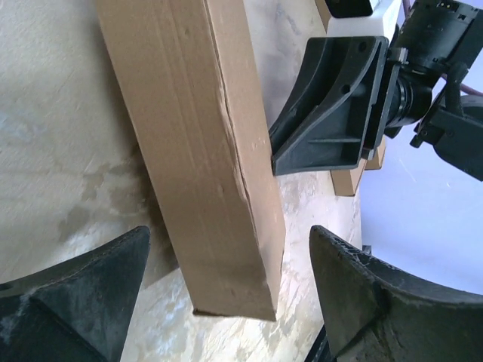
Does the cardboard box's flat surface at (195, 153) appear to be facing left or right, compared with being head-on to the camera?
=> left
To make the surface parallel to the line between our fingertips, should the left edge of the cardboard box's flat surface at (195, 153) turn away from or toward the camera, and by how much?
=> turn it toward the camera by 13°
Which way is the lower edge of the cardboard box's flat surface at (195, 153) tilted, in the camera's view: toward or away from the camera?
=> away from the camera
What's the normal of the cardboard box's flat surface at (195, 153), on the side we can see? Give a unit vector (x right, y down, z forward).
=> [-0.22, 0.37, -0.90]
